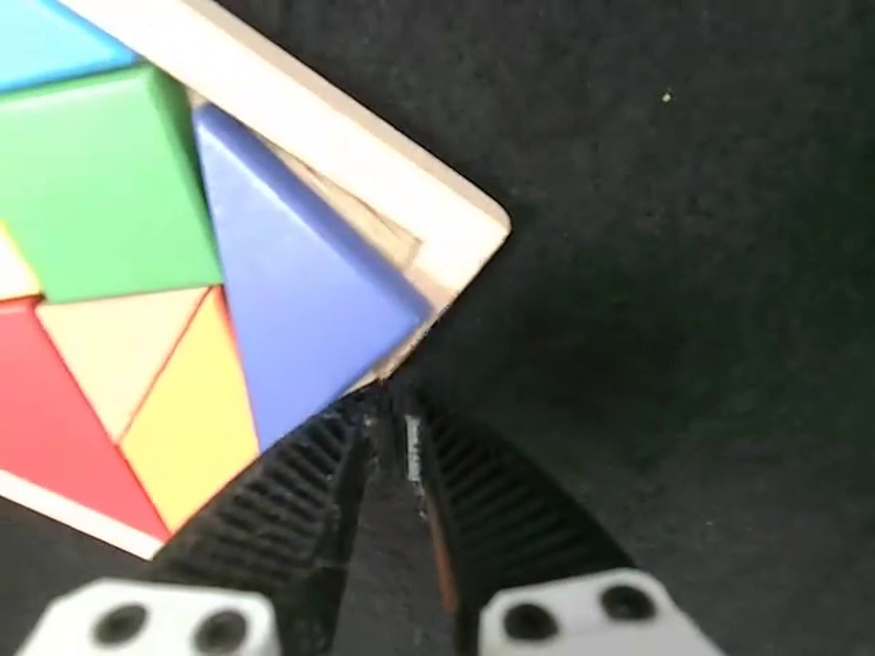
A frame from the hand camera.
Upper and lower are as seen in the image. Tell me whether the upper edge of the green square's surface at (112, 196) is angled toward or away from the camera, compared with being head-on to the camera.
Toward the camera.
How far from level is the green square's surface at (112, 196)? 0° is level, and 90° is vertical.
1°.
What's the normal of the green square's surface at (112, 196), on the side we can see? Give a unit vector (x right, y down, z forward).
(-0.04, 0.54, -0.84)
